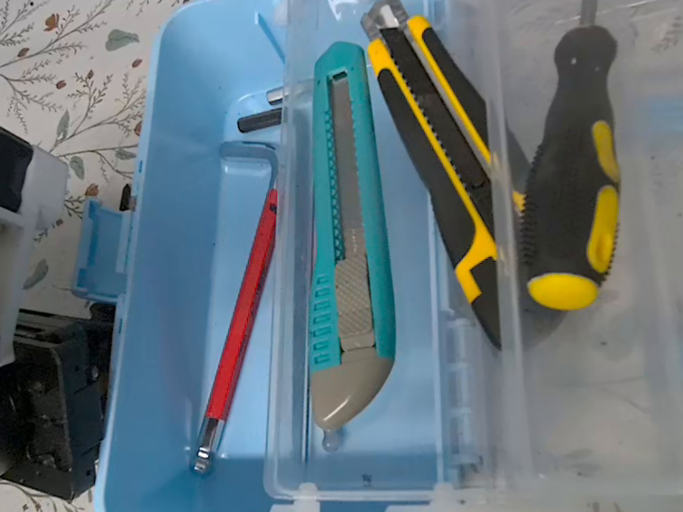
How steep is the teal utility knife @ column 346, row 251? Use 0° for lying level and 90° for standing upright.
3°
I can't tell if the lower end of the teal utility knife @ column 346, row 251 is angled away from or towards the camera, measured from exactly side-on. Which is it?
towards the camera
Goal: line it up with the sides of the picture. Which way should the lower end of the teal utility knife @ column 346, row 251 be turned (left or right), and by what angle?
turn it 1° left
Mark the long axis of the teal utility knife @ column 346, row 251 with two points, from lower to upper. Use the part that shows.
column 349, row 449 and column 343, row 42
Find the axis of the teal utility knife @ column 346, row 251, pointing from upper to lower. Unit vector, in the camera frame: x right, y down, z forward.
x=0.01, y=0.89, z=-0.46
